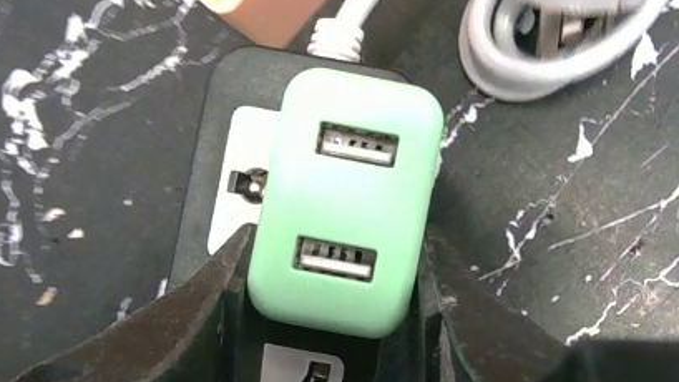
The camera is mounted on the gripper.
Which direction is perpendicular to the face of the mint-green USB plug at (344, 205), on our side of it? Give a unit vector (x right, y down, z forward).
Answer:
(-0.09, 0.22, -0.97)
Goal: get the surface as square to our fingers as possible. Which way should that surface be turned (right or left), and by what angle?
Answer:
Turn it 4° right.
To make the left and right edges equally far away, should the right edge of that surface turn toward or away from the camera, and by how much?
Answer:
Turn it 5° away from the camera.
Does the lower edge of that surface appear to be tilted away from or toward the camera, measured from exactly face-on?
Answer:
Away from the camera.
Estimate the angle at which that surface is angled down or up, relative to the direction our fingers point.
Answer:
40° up.
